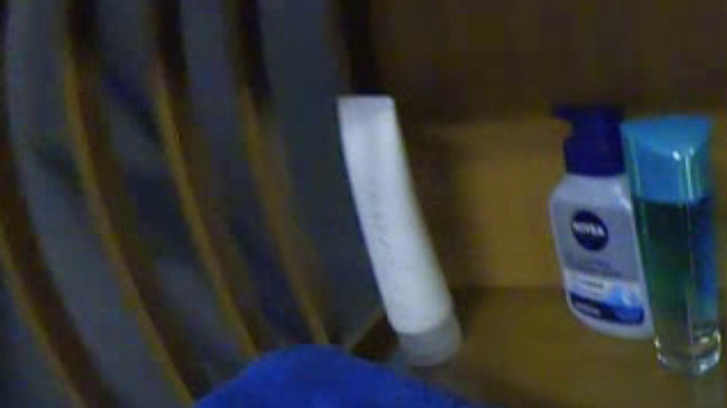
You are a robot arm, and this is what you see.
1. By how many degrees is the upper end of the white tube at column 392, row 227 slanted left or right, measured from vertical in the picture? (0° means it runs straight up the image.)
left by 16 degrees
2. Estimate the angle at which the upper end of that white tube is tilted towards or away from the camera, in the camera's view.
towards by 23 degrees
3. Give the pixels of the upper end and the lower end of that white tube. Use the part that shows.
column 360, row 90 and column 439, row 363
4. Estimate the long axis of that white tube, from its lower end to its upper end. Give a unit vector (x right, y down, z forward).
[-0.29, -0.90, -0.33]
